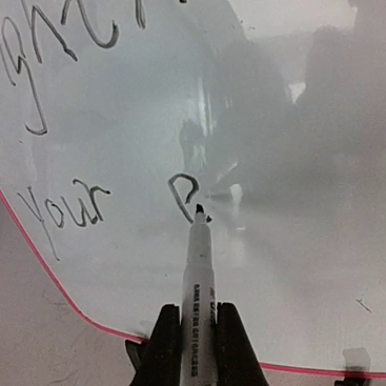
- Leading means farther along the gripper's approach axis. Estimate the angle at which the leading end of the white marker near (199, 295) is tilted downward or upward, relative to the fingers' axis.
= Down by 12 deg.
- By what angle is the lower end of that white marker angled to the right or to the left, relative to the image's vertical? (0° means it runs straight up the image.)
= Left by 1 deg.
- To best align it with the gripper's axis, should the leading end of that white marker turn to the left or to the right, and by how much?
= Turn it left by 1 deg.
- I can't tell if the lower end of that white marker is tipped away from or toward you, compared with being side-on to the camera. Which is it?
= Toward.
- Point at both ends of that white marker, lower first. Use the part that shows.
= (197, 385) and (200, 205)
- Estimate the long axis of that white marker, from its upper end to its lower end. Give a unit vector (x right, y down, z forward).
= [-0.03, 0.40, -0.91]
